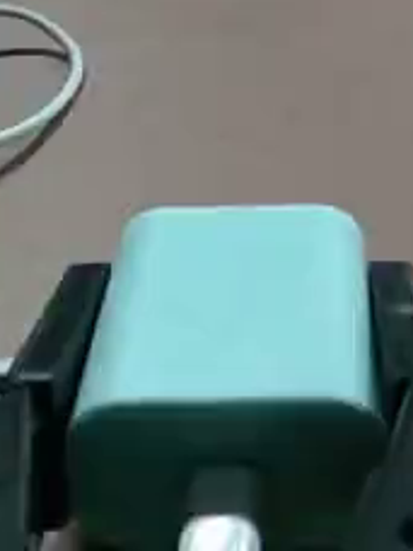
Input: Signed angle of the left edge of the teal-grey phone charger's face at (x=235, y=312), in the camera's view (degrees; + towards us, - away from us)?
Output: -6
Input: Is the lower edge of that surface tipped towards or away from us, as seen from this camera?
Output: towards
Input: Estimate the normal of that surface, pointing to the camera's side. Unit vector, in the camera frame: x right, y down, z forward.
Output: [-0.08, -0.78, -0.62]
